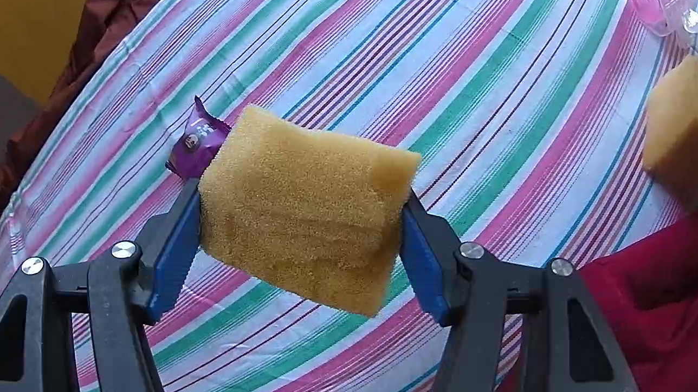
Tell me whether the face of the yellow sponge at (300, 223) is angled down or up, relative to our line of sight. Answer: down
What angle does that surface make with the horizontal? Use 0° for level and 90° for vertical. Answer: 29°
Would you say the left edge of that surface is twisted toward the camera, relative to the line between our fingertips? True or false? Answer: false
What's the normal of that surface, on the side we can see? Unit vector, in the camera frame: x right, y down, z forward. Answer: [-0.03, 0.25, -0.97]
